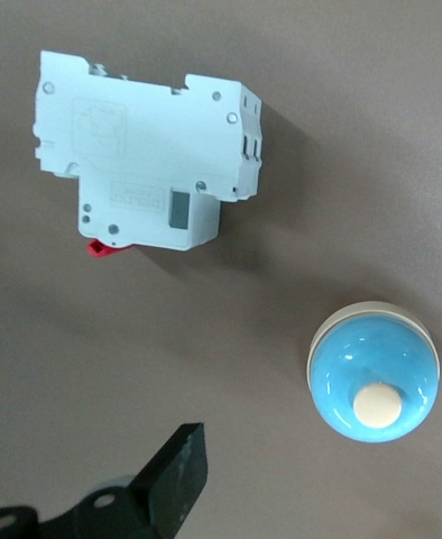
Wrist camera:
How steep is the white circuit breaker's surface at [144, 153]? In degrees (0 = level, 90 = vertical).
1°
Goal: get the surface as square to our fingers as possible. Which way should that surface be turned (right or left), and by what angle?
Turn it 1° left
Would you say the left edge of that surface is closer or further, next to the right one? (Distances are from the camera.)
Further
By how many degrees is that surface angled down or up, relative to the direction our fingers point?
6° down
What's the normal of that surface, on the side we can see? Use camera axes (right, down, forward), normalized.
x=-0.28, y=0.21, z=-0.94
